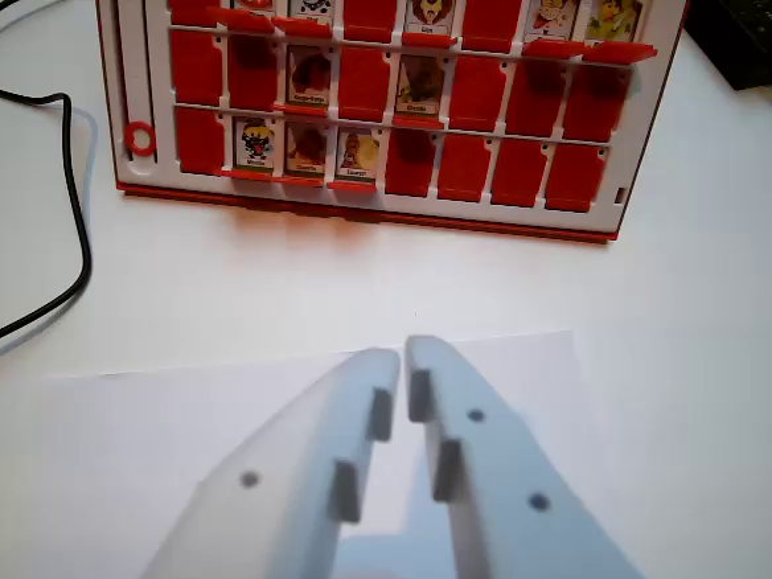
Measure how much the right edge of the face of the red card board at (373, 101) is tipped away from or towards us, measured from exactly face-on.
Towards by 3 degrees.
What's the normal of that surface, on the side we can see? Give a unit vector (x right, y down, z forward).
(-0.03, 0.43, -0.90)
